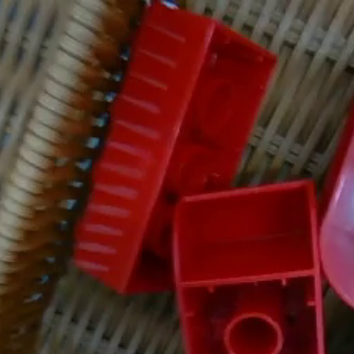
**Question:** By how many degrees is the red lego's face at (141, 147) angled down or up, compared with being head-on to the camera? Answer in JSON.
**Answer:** {"direction": "up", "degrees": 5}

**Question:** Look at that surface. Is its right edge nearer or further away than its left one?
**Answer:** Nearer.

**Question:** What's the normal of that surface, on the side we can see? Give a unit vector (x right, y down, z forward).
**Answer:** [-0.39, -0.04, -0.92]

